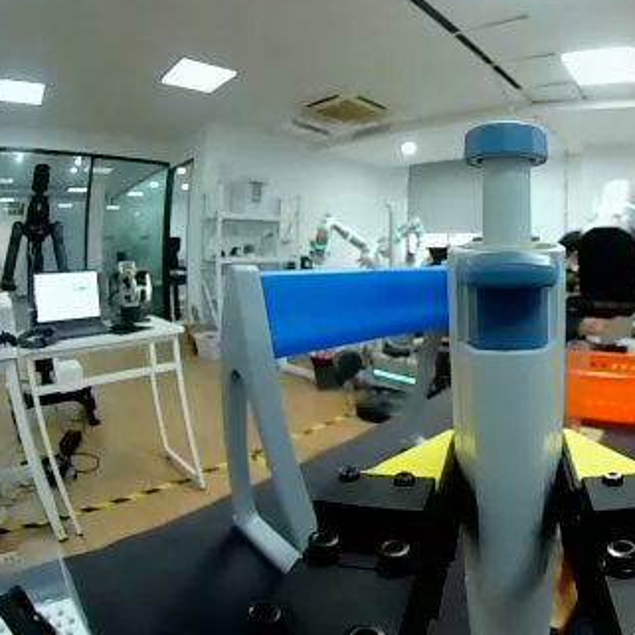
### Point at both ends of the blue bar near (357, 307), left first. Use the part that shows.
(266, 318) and (449, 295)

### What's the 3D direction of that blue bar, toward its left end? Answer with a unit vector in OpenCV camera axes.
(-0.81, 0.11, -0.57)

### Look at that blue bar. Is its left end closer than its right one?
Yes.

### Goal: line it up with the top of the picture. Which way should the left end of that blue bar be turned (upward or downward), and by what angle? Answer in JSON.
{"turn": "up", "degrees": 7}

